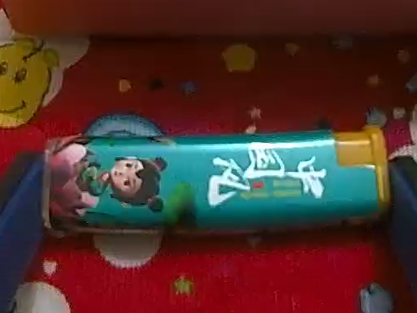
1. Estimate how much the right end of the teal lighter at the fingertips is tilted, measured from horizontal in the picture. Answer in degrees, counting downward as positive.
-1
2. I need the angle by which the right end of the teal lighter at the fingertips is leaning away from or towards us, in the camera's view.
away from us by 1°
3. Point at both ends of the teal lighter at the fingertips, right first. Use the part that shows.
388,175 and 44,183
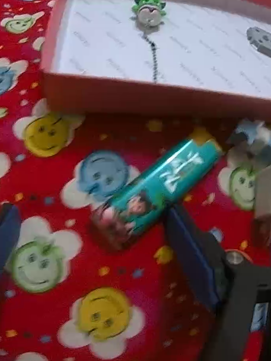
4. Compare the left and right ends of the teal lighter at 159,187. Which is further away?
the right end
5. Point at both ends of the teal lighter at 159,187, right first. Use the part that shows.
213,137 and 103,234
